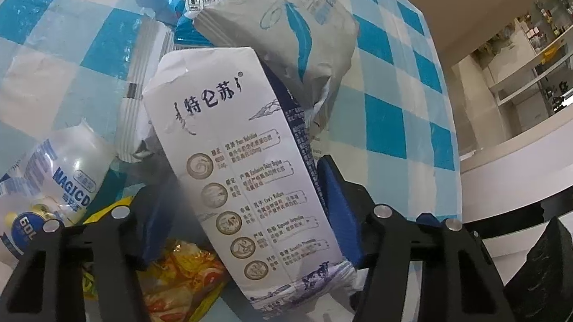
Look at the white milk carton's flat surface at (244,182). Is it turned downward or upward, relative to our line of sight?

Down

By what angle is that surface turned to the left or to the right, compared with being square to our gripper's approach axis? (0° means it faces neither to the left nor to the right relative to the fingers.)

1° right

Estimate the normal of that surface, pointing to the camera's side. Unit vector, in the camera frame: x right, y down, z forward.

[0.16, 0.09, -0.98]

